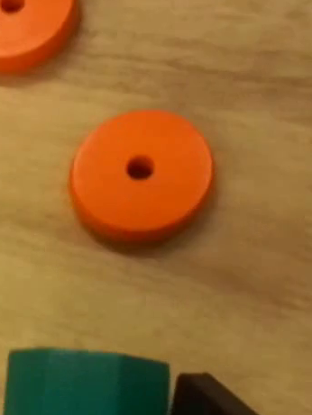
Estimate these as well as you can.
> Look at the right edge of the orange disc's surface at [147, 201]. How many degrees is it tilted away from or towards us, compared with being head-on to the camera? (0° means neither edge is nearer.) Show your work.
Normal (right, down, forward): [0.05, -0.33, -0.94]
Result: away from us by 2 deg
